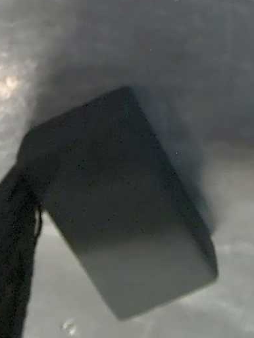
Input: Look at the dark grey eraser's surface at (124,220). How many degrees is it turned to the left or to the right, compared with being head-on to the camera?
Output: 0°
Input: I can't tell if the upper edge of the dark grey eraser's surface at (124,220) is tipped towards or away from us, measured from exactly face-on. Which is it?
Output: towards us
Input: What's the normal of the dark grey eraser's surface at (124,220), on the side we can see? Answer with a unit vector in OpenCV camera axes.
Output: [0.00, 0.66, -0.75]
